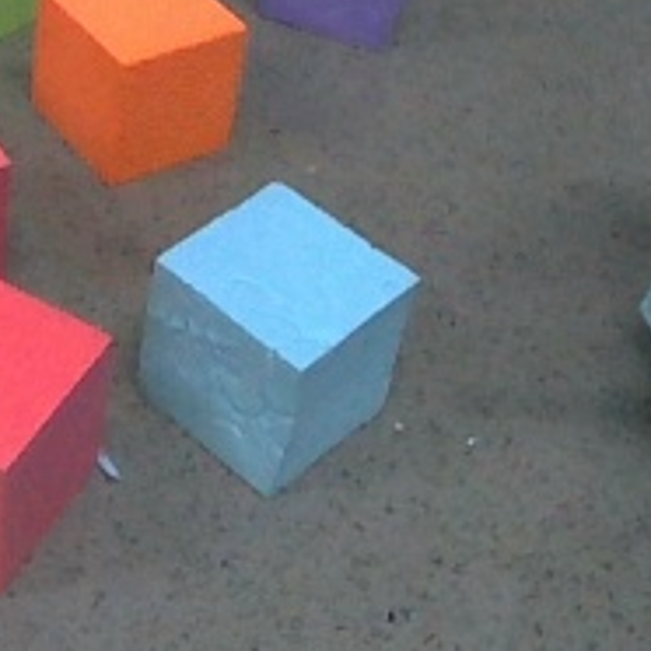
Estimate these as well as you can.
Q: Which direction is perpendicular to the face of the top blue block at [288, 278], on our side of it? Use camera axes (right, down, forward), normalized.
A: x=0.21, y=-0.70, z=-0.68
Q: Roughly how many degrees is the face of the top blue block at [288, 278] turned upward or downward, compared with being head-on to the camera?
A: Upward by 47°.
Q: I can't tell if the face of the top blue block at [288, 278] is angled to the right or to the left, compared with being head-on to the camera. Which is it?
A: To the right.
